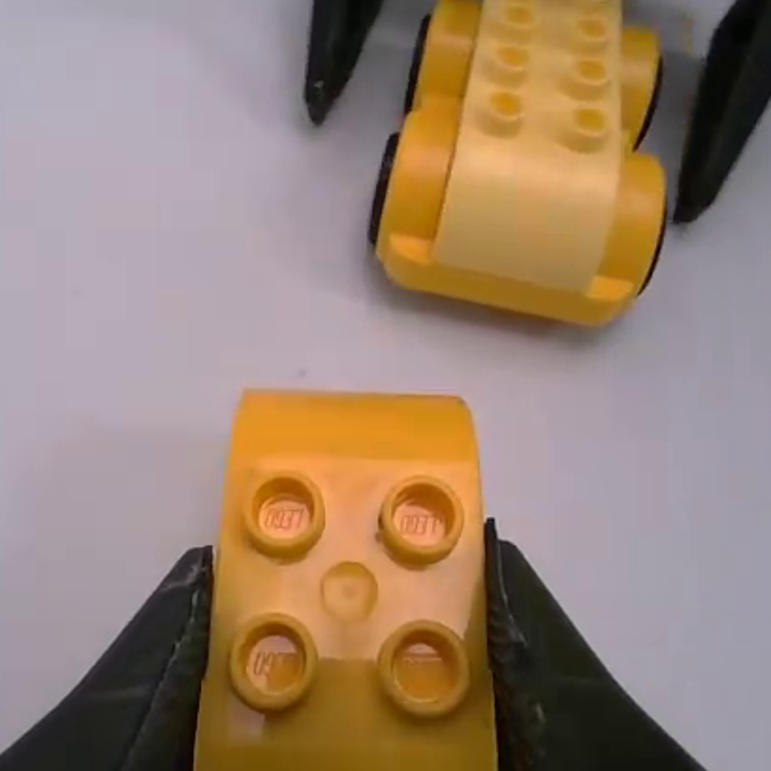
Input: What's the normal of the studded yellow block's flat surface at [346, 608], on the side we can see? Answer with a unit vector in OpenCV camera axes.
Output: (0.04, -0.35, -0.93)
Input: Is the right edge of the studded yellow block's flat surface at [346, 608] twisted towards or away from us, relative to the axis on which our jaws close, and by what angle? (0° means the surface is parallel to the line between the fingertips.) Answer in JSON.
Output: {"direction": "towards", "degrees": 2}
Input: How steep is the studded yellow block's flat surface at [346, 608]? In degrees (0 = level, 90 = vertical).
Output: 10 degrees
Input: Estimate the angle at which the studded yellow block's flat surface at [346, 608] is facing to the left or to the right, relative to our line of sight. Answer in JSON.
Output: {"direction": "none", "degrees": 0}
